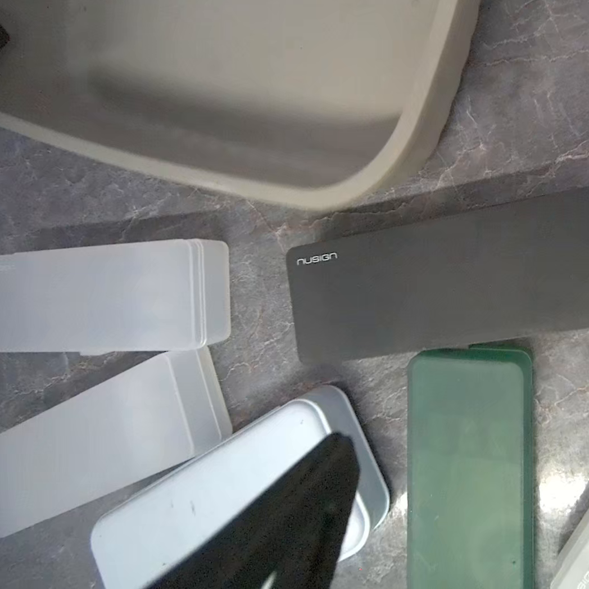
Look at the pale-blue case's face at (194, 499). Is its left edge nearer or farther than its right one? Farther.
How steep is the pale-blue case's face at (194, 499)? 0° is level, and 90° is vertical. 2 degrees.
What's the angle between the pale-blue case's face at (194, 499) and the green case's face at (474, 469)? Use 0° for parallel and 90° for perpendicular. 4 degrees.
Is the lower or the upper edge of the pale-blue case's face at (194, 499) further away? Lower.
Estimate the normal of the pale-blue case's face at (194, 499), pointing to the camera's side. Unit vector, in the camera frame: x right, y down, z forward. x=-0.68, y=0.11, z=-0.72
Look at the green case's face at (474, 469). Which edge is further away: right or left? Left.
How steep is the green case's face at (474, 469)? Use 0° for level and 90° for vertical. 1 degree.
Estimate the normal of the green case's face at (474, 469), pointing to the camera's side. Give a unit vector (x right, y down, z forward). x=-0.66, y=0.06, z=-0.75
